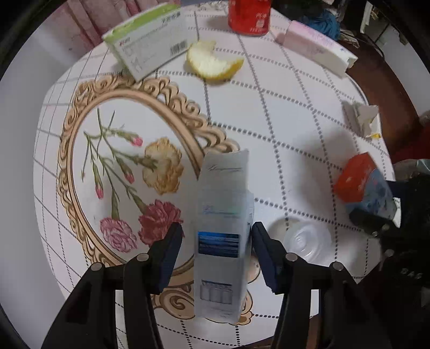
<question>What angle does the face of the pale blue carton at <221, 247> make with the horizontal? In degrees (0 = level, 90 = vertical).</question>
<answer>12 deg.</answer>
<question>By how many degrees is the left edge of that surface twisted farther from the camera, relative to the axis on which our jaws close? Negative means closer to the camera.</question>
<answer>15</answer>
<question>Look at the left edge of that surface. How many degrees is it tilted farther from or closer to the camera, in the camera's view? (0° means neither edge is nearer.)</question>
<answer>Farther by 12 deg.</answer>
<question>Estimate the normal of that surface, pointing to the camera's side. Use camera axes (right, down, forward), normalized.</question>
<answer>x=-0.25, y=-0.14, z=-0.96</answer>
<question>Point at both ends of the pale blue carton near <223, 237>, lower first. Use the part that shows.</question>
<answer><216, 323> and <227, 148></answer>
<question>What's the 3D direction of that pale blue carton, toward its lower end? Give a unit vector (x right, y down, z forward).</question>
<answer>x=-0.05, y=0.99, z=-0.16</answer>
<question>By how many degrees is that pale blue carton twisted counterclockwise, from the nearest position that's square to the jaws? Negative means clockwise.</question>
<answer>-3</answer>
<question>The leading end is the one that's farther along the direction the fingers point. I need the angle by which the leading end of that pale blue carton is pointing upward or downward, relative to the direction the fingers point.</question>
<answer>Up by 68 deg.</answer>
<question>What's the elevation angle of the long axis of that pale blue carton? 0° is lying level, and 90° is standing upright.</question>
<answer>0 deg.</answer>
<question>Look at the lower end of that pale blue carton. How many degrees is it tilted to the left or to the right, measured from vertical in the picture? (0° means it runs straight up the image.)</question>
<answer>Left by 3 deg.</answer>
